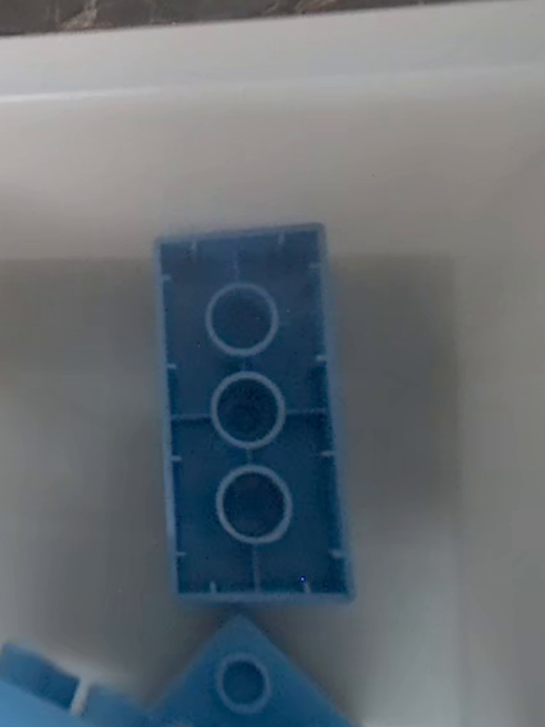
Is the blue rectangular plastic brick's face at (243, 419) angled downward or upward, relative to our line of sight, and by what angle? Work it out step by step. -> Normal (right, down, forward): x=-0.01, y=-0.08, z=-1.00
Result: Up by 1 degree
